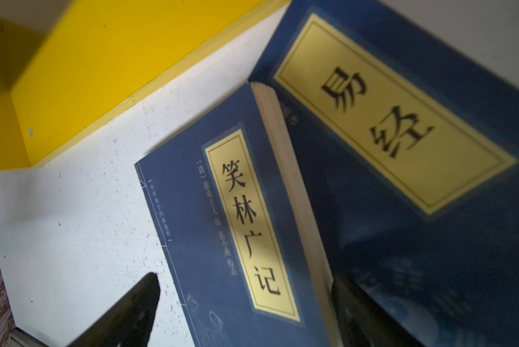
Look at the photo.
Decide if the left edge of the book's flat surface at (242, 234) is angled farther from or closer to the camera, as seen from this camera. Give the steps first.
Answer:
Normal (right, down, forward): x=-0.52, y=0.19, z=-0.83
Result: farther
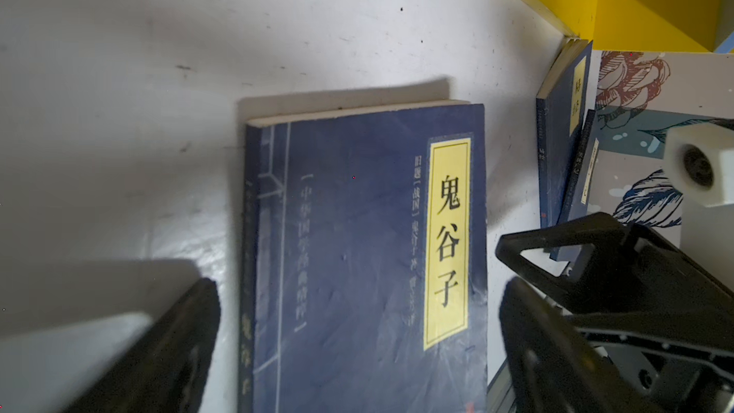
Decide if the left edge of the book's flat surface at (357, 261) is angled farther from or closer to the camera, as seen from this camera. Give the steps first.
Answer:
Normal (right, down, forward): x=0.69, y=0.29, z=-0.66
Result: closer
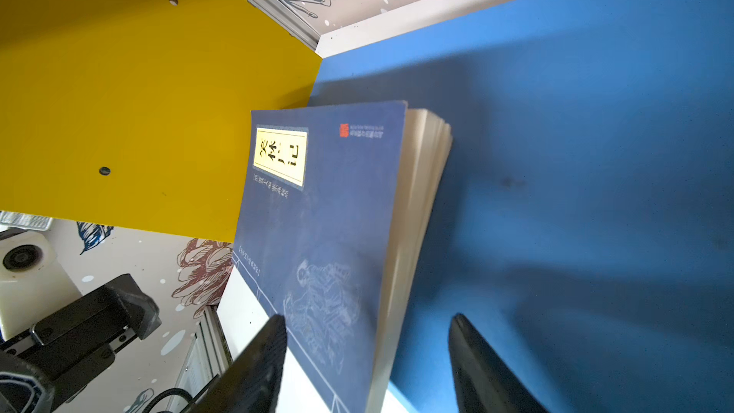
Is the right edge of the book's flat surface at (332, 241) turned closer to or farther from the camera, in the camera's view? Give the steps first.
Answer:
Normal (right, down, forward): x=-0.74, y=-0.04, z=-0.67
Result: closer
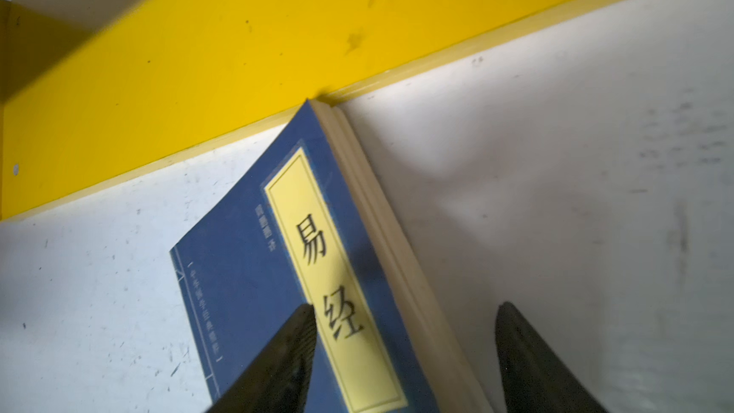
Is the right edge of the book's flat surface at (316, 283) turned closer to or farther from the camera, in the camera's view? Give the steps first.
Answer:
Normal (right, down, forward): x=-0.59, y=0.11, z=-0.80
Result: closer
